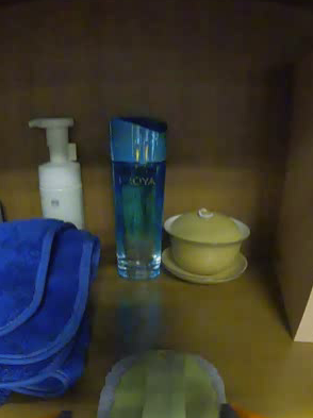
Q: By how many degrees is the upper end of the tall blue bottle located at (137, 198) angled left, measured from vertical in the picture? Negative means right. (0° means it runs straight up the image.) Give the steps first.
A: Ends: upper (136, 117); lower (139, 279)
Result: 1
